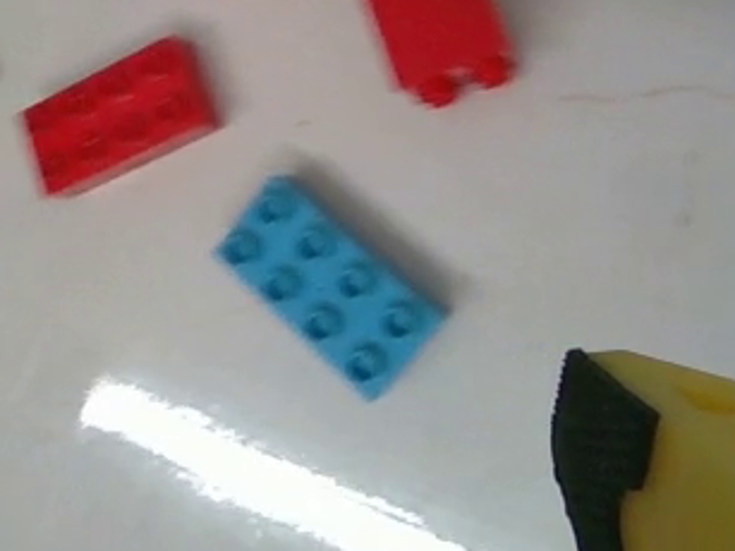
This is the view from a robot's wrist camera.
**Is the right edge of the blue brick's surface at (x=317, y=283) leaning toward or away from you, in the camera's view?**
toward

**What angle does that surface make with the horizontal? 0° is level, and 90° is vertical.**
3°

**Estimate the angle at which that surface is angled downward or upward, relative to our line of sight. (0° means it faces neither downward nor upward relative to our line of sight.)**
3° down

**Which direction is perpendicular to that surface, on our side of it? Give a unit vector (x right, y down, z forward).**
(-0.25, 0.04, -0.97)

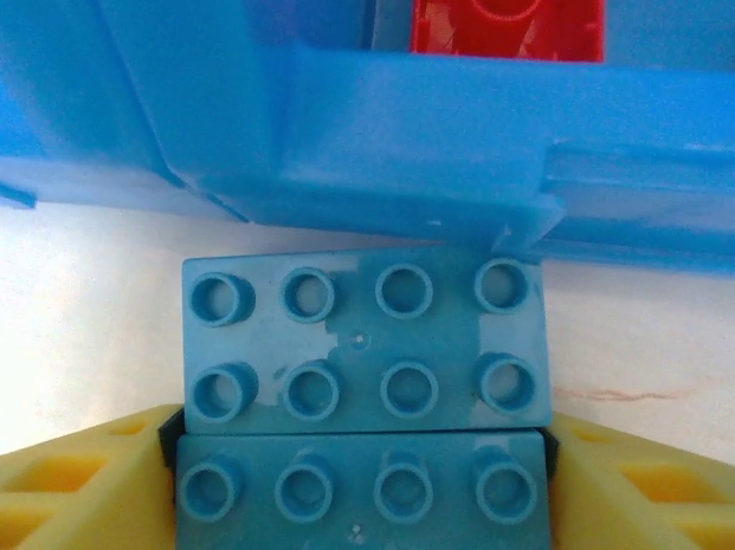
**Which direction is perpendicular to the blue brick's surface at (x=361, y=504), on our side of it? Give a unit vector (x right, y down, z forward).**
(-0.05, -0.06, -1.00)

